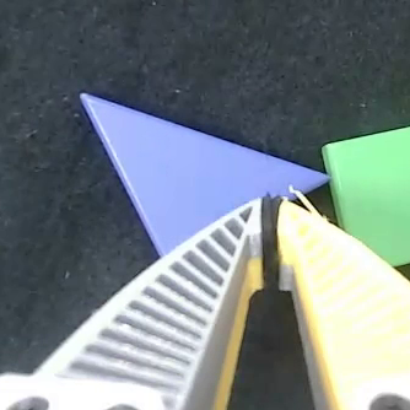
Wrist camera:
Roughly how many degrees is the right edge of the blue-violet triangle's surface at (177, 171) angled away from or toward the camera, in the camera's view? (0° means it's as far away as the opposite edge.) Toward the camera by 4°.
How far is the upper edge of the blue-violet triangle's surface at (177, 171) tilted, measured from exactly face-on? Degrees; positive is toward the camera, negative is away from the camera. -4
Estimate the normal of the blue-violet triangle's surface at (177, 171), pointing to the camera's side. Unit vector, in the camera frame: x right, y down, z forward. (-0.02, -0.01, -1.00)
